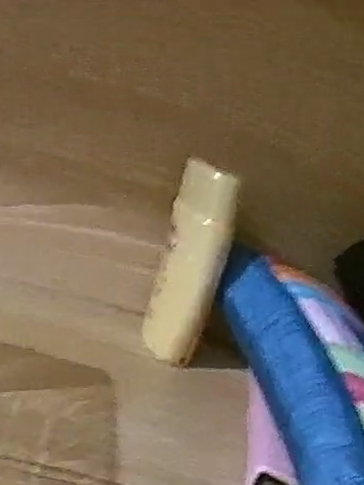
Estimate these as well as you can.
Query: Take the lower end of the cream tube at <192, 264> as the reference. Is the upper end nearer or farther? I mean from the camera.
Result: nearer
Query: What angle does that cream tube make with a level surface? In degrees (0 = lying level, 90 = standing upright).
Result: 87 degrees
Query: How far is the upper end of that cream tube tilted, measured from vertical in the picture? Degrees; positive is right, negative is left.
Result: 17
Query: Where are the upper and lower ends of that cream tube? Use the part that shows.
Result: <219, 167> and <160, 362>
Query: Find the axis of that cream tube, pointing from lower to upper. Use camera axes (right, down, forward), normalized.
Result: x=0.32, y=-0.91, z=-0.28
